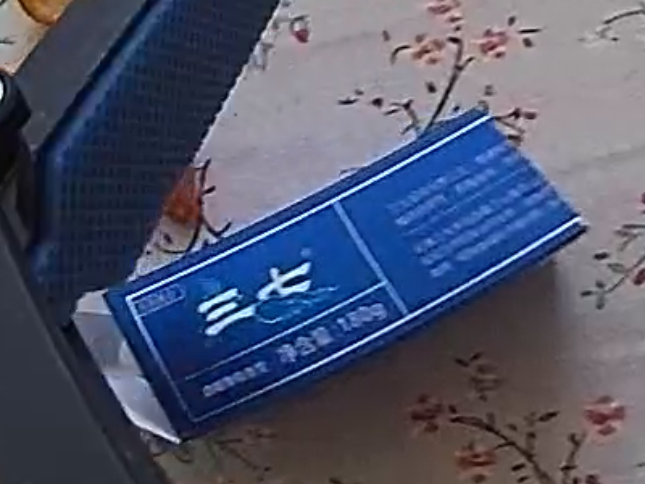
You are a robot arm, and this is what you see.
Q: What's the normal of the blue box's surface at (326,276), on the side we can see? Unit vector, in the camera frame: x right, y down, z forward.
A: [-0.23, -0.21, -0.95]
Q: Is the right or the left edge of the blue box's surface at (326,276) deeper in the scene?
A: The left edge.
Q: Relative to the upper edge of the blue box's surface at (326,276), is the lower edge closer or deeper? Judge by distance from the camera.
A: Closer.
